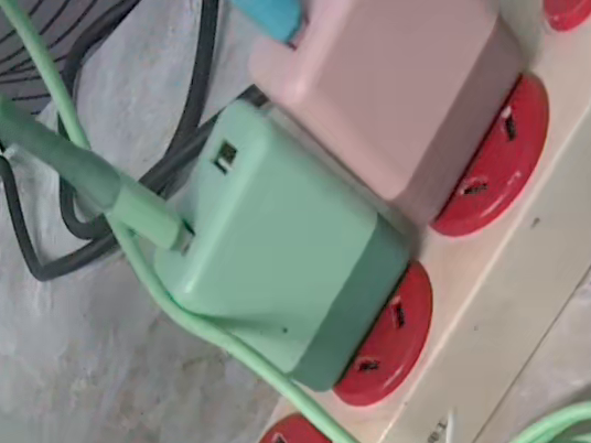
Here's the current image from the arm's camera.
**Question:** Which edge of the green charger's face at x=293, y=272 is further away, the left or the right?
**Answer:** right

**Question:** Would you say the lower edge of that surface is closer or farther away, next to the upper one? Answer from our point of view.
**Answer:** farther away

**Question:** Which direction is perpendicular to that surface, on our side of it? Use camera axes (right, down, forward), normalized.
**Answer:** x=0.30, y=0.31, z=-0.90

